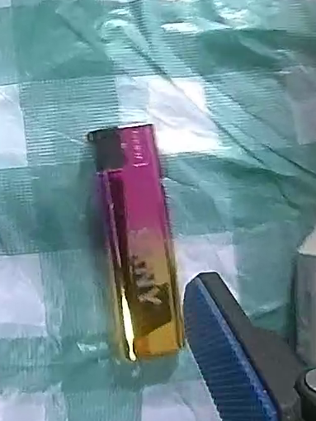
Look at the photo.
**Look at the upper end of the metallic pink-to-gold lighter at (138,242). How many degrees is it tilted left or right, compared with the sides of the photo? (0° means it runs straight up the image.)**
7 degrees left.

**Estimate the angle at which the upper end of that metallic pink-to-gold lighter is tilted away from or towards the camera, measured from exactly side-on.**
6 degrees towards.

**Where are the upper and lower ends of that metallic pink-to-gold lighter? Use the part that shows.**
(121,125) and (151,358)

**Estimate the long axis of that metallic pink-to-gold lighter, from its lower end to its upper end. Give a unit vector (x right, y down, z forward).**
[-0.14, -0.99, -0.04]

